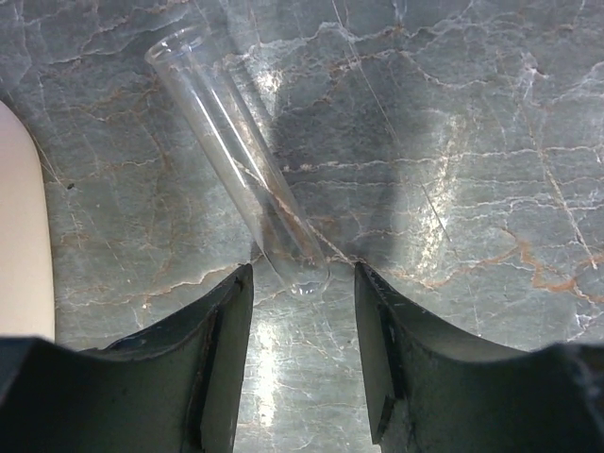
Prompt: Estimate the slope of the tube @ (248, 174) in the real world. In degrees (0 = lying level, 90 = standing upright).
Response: 1 degree.

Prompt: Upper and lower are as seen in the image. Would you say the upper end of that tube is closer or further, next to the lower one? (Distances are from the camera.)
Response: Closer.

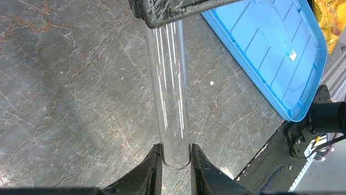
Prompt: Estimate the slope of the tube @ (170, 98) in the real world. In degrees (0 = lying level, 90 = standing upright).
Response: 18 degrees.

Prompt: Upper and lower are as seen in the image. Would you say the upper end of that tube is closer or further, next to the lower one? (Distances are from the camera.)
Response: Closer.

